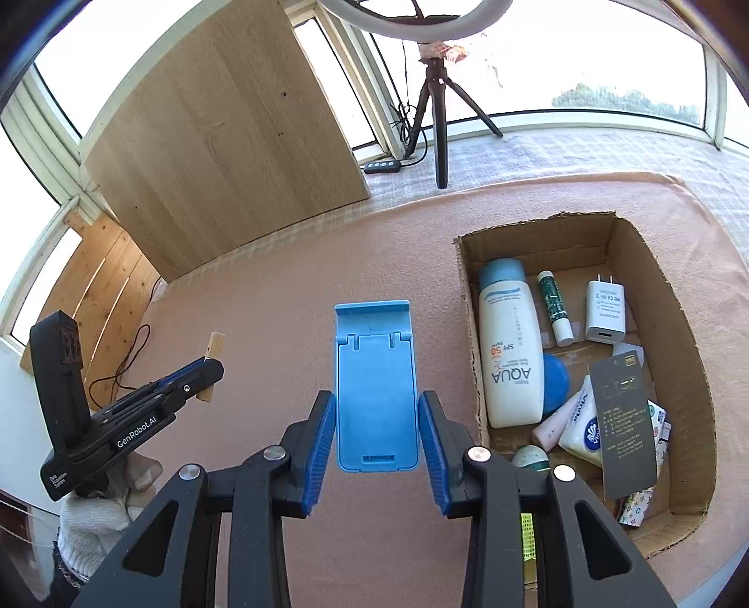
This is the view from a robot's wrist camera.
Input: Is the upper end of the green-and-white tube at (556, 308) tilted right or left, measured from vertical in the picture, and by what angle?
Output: Left by 17 deg.
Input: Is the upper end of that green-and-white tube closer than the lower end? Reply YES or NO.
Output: NO
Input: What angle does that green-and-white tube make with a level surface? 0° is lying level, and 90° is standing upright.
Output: 2 deg.
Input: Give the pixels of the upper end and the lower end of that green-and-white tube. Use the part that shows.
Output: (543, 271) and (566, 346)
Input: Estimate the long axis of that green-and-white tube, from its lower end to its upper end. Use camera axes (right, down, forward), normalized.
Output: [0.04, -0.84, 0.55]
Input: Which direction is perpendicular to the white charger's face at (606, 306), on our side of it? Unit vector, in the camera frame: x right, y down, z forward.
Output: [-0.43, -0.53, -0.72]
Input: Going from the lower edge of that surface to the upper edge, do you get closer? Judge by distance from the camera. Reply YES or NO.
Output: NO
